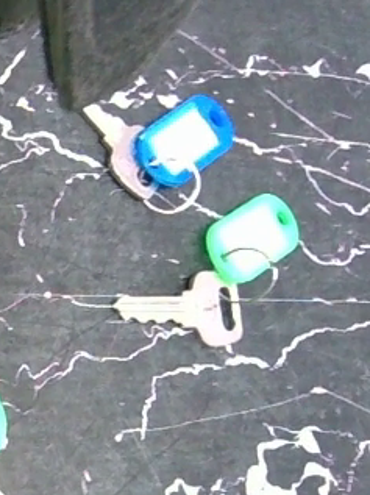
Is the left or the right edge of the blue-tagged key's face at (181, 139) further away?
the right edge
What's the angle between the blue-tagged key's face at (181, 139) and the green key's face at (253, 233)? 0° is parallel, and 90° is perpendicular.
2 degrees
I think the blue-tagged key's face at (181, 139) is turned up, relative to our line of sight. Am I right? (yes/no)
yes
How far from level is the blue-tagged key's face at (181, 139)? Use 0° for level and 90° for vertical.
2 degrees
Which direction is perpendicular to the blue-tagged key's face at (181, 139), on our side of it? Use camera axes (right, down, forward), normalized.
(0.77, -0.31, -0.55)
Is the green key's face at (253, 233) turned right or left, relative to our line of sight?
right
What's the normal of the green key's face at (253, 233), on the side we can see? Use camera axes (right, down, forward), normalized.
(0.77, -0.34, -0.54)
